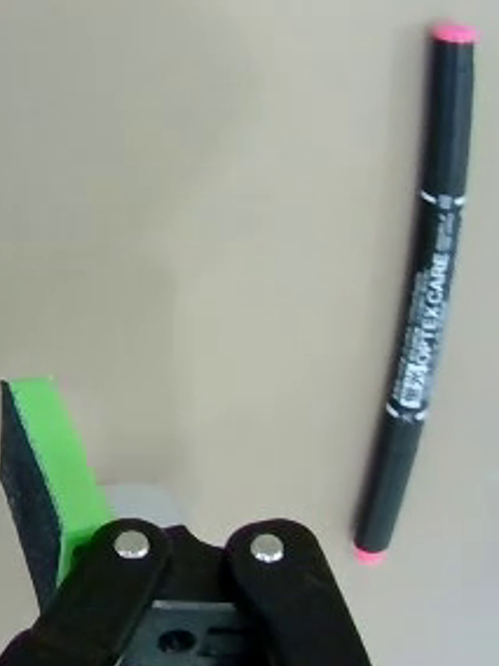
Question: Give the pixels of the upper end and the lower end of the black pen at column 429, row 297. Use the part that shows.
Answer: column 453, row 24 and column 362, row 562

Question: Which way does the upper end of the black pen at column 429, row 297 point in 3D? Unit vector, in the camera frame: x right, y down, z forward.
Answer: [0.08, -0.87, -0.49]

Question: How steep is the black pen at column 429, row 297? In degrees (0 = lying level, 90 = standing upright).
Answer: 0°

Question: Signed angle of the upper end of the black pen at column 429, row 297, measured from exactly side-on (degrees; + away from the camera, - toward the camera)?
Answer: -29

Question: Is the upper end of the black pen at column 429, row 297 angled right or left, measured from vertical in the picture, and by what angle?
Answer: 10° right

